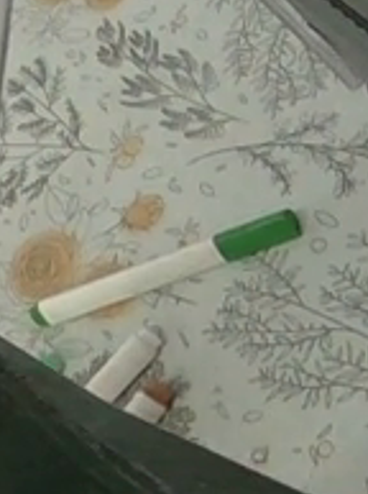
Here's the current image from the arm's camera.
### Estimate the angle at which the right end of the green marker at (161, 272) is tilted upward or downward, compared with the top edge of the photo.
20 degrees up

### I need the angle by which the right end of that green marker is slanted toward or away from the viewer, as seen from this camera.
22 degrees toward

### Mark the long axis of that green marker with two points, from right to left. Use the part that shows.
(300, 221) and (32, 319)

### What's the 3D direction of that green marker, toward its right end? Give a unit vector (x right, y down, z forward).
[0.86, -0.36, -0.35]

